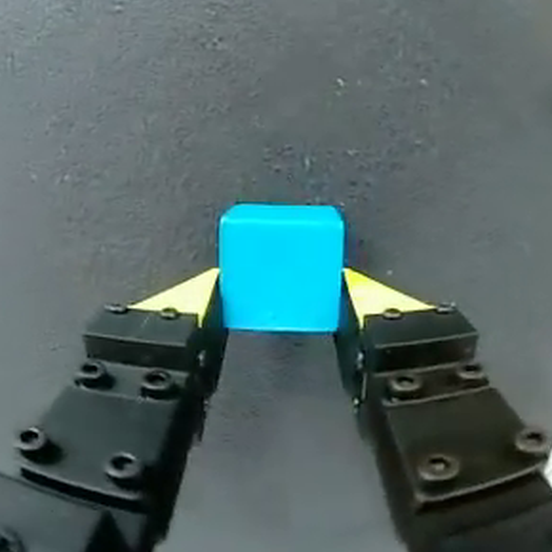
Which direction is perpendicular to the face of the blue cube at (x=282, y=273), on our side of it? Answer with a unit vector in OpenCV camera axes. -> x=-0.01, y=0.18, z=-0.98
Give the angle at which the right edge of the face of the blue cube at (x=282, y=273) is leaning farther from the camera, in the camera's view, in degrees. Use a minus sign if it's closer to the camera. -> 0
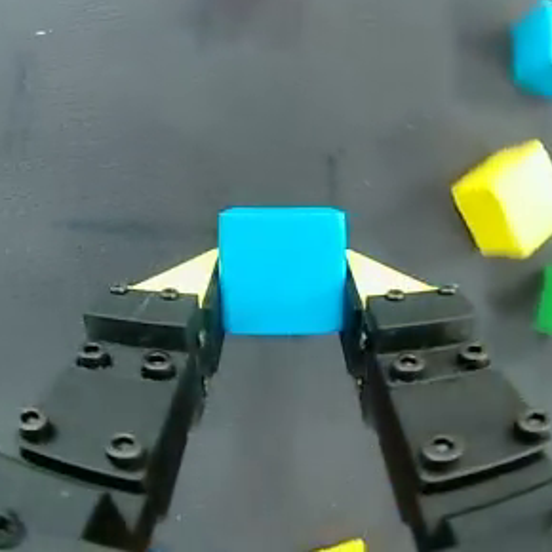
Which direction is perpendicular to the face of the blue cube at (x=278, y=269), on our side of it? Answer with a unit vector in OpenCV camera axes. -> x=-0.03, y=0.08, z=-1.00
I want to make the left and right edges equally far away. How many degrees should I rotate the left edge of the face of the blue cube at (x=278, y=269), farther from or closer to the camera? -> turn it 1 degree closer to the camera
